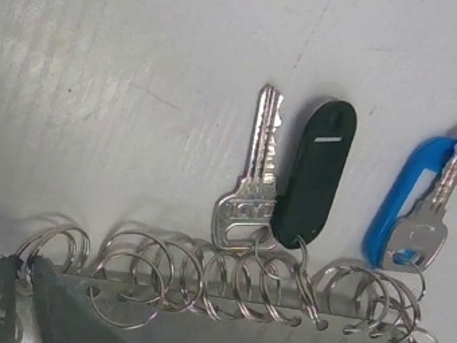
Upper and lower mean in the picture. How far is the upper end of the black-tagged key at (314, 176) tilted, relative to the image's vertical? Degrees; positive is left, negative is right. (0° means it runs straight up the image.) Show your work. Ends: upper (341, 100); lower (289, 248)
Result: -20
